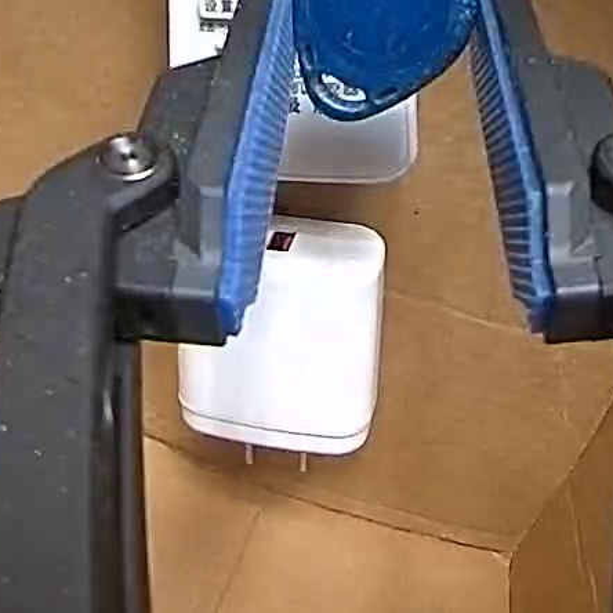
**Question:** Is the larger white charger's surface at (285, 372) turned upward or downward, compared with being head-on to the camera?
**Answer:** Down.

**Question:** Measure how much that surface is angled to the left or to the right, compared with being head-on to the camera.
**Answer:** 9 degrees left.

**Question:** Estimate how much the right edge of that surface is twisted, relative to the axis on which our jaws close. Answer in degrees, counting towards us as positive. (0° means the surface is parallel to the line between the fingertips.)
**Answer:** 1

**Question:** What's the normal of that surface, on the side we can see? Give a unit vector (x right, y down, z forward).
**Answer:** (-0.11, 0.45, -0.89)

